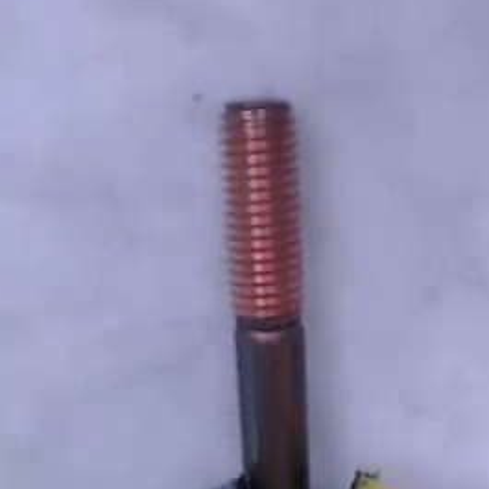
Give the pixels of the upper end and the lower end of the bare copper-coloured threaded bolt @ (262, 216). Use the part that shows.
(254, 103) and (269, 323)
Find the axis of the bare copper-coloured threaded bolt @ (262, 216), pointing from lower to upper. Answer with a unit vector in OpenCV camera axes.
x=-0.07, y=-0.99, z=-0.09
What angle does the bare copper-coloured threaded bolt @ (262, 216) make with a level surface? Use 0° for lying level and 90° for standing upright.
7 degrees
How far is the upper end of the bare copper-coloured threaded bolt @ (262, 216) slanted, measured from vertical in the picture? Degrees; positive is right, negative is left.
-4
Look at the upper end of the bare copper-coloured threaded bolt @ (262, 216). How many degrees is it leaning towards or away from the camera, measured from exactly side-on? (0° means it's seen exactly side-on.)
4 degrees towards
